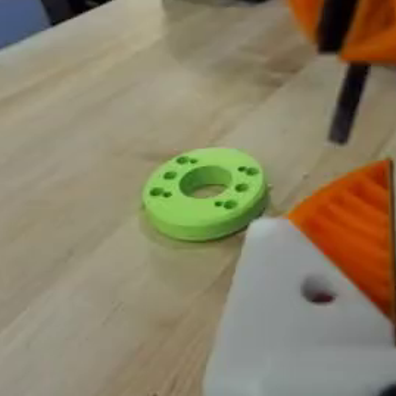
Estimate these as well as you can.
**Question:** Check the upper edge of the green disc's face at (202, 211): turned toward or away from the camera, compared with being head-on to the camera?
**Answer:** away

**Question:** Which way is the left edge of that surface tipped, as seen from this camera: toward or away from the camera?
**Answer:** away

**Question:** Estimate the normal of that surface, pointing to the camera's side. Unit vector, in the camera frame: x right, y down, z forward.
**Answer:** (-0.18, -0.74, -0.65)

